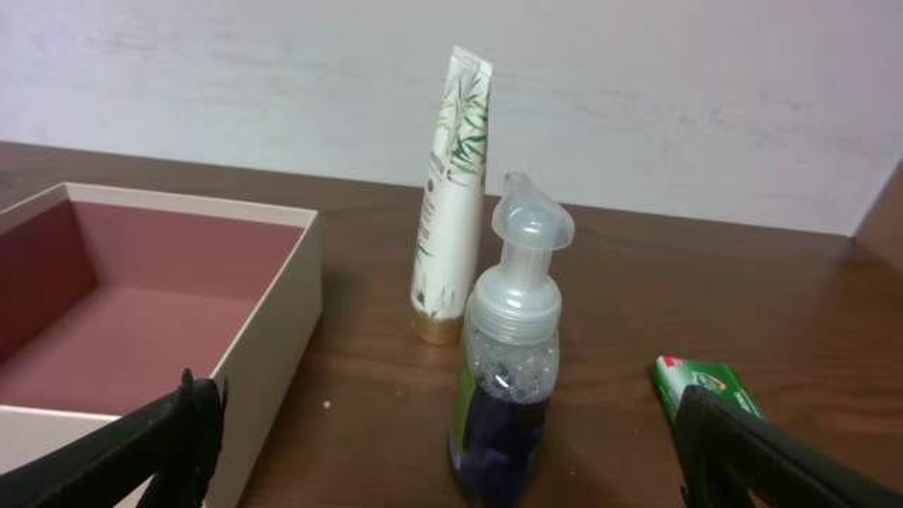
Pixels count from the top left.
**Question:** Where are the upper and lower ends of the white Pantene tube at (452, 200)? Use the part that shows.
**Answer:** (473, 49) and (433, 342)

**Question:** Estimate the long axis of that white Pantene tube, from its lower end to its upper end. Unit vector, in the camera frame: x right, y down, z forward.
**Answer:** [0.13, -0.87, -0.47]

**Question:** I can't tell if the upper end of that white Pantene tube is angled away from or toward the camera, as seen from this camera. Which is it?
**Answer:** Toward

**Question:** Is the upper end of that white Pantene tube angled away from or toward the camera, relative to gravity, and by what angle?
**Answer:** 3 deg away

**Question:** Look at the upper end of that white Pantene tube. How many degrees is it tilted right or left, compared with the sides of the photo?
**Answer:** 8 deg right

